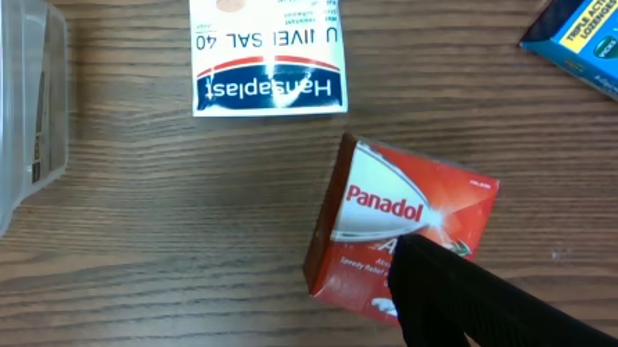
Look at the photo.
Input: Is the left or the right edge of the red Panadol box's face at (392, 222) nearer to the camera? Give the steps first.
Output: Normal (right, down, forward): [0.12, 0.19, -0.97]
Result: left
